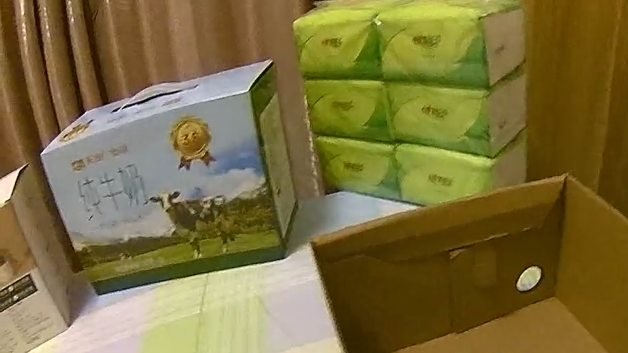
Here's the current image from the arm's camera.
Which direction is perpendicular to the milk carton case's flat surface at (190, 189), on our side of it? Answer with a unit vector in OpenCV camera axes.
x=-0.09, y=0.41, z=-0.91
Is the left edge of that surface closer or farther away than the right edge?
Farther away.
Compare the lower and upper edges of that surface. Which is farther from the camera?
The lower edge.
